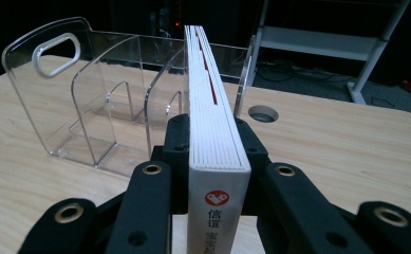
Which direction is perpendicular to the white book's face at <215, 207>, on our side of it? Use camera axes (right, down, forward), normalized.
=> (0.05, 0.50, -0.86)
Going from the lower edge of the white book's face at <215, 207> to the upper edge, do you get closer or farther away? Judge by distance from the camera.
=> closer
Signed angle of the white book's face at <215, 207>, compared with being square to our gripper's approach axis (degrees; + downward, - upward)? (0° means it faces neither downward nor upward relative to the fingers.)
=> 12
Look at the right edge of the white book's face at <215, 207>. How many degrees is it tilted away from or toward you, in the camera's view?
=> 6° away
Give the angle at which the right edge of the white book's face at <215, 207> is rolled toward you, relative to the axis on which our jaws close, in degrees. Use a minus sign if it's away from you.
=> 1
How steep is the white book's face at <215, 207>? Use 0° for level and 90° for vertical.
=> 81°
